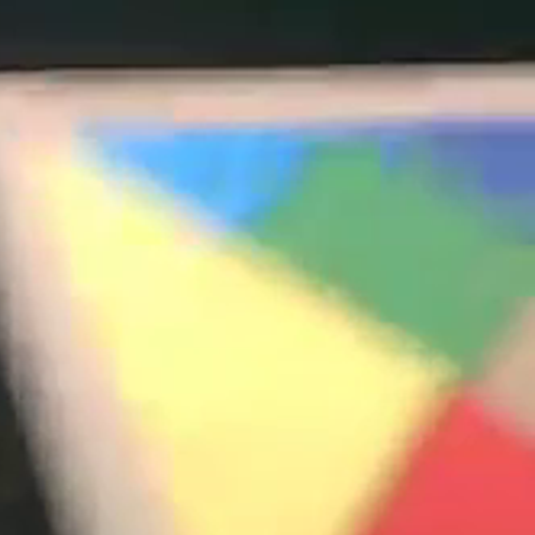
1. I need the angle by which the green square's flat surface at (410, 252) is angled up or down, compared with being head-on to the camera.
Up by 35°.
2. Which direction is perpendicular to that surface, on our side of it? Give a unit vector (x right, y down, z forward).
x=0.33, y=-0.52, z=-0.79
